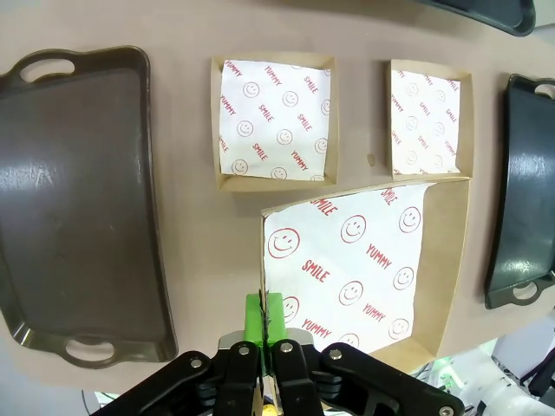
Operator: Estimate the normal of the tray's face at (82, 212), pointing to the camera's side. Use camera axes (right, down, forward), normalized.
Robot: x=0.15, y=0.22, z=-0.96
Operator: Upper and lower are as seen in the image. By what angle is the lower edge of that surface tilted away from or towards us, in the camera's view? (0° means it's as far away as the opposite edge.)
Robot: away by 15 degrees
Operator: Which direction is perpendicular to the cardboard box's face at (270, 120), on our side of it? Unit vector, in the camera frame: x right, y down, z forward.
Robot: x=0.09, y=0.22, z=-0.97
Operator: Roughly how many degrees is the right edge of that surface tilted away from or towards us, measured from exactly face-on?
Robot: away by 4 degrees
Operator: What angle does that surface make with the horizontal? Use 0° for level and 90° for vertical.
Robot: 3 degrees
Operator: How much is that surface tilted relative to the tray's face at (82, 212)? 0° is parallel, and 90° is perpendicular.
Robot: 3 degrees
